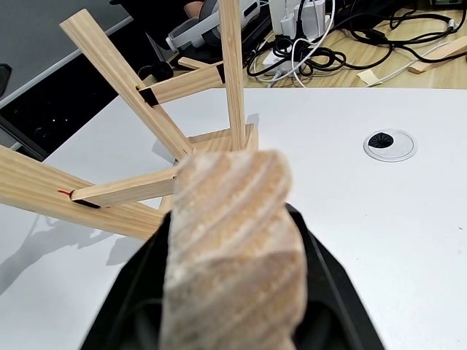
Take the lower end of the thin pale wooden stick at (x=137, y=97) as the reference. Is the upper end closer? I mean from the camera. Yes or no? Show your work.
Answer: Ends: upper (x=69, y=17); lower (x=186, y=156)
Axis, lower to upper (right, down, forward): x=-0.38, y=-0.57, z=-0.73
Result: Yes
